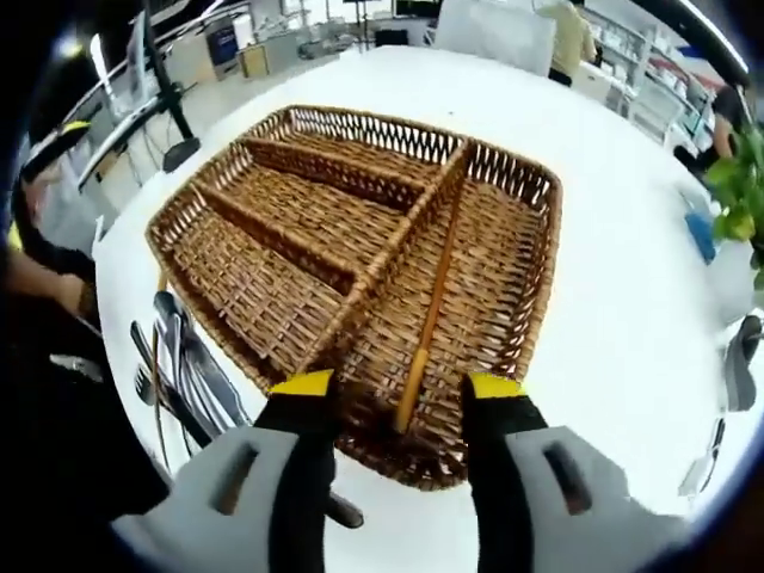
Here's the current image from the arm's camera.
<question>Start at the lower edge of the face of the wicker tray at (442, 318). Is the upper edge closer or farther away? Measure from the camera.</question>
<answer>Farther away.</answer>
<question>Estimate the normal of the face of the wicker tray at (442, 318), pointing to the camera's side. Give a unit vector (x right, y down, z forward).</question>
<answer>x=-0.07, y=-0.44, z=-0.90</answer>
